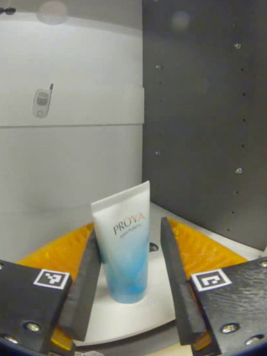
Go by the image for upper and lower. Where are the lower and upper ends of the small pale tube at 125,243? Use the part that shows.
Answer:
127,303 and 124,181
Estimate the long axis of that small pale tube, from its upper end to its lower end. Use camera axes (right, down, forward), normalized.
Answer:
(0.00, 0.95, 0.31)
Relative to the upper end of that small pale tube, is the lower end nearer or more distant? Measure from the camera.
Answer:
More distant.
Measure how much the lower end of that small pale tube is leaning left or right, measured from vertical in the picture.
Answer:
Right by 2 degrees.
